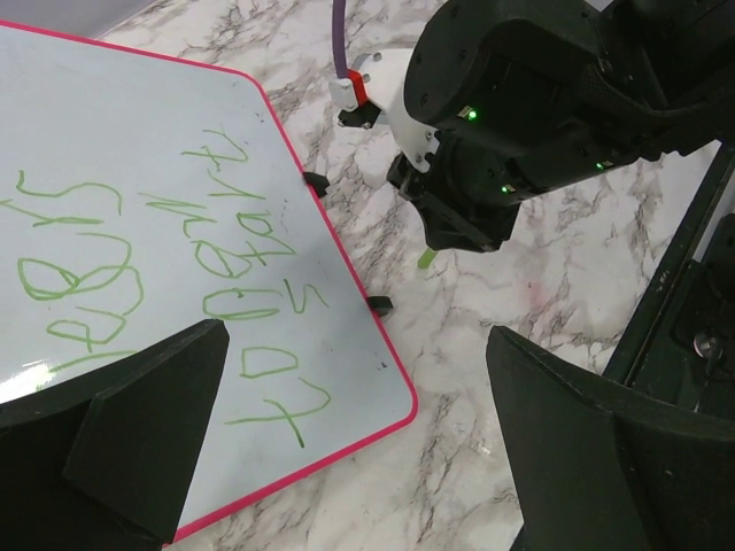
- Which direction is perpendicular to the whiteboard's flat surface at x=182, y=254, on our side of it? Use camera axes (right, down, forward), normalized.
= (0.54, -0.53, -0.66)
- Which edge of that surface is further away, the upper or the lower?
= the upper edge
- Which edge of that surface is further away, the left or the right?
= the right edge
